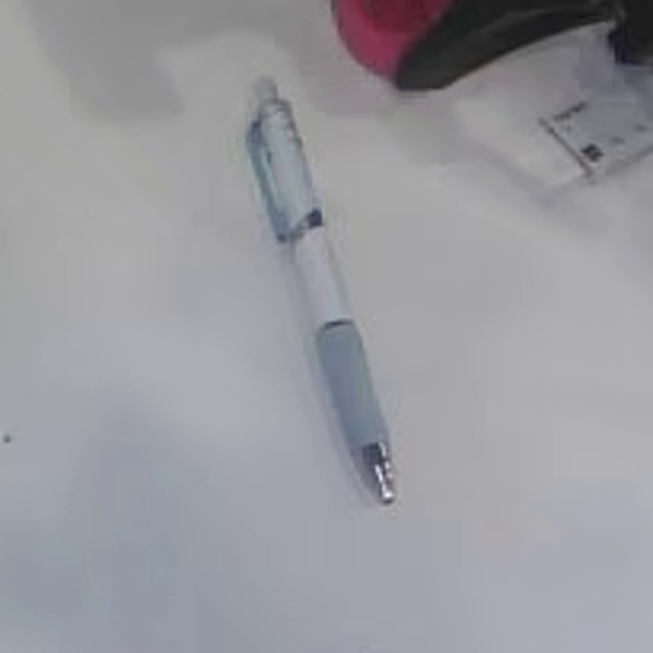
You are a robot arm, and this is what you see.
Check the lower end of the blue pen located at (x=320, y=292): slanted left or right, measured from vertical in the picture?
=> right
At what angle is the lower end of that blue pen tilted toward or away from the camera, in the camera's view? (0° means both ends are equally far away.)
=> toward the camera by 30°
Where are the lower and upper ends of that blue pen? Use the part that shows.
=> (x=388, y=502) and (x=254, y=83)
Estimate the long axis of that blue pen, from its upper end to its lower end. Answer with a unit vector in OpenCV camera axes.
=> [0.26, 0.84, -0.48]
